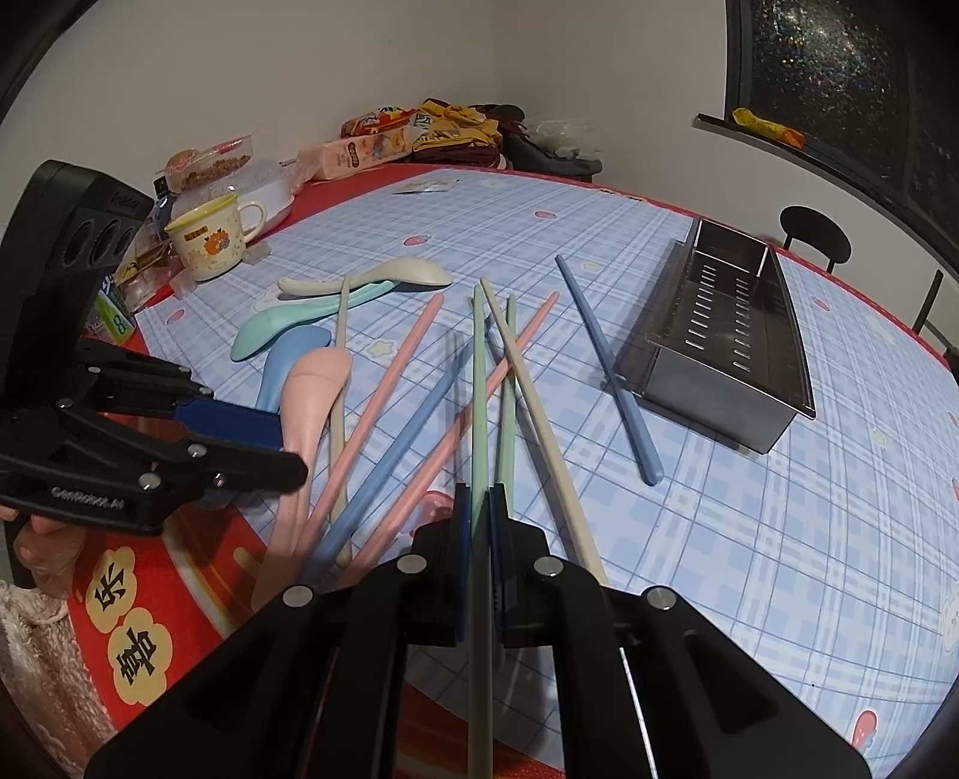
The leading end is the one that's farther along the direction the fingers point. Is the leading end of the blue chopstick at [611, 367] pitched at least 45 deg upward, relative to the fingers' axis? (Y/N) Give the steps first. Ends: upper [556, 254]; lower [655, 484]
Axis, lower to upper (right, down, forward): x=-0.03, y=-0.69, z=0.72
Fingers: x=-0.01, y=-0.23, z=0.97
Result: N
